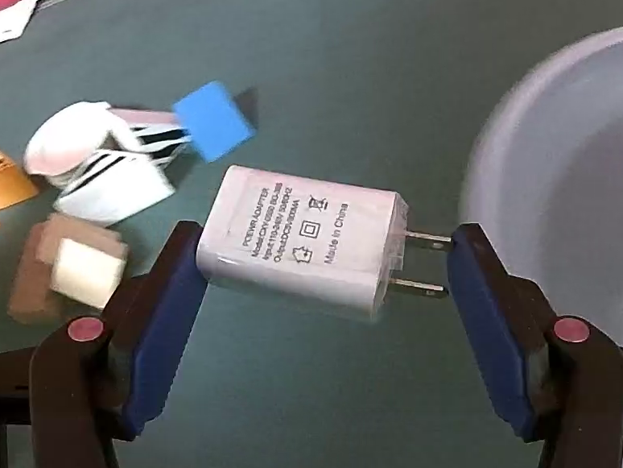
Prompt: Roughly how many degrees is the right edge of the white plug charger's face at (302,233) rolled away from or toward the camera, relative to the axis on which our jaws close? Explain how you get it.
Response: Normal (right, down, forward): x=-0.08, y=-0.39, z=-0.92
Line between the fingertips: x=1.00, y=0.01, z=-0.03
Result: 4° toward

